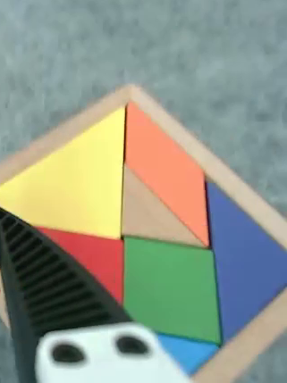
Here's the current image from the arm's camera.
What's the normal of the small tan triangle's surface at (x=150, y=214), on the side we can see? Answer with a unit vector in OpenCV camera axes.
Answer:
x=0.35, y=-0.36, z=-0.86
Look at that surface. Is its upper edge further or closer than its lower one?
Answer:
Further
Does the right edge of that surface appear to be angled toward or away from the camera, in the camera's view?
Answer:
Away
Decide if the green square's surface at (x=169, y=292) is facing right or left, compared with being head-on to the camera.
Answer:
Right
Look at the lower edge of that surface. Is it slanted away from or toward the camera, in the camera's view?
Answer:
Toward
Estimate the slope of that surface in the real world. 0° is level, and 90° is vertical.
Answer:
2°
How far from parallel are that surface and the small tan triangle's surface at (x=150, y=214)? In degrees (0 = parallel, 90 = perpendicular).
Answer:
2°
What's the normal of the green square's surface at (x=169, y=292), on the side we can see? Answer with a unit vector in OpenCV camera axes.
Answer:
x=0.32, y=-0.37, z=-0.87
